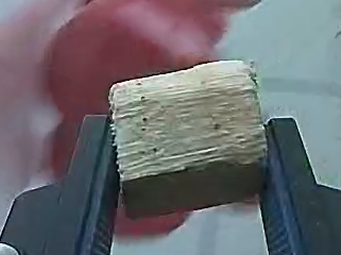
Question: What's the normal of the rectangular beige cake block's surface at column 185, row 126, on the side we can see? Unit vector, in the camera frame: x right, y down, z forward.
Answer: (-0.03, -0.29, -0.96)

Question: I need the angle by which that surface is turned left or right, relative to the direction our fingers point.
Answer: left by 2 degrees

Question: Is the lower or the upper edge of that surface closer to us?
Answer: the lower edge

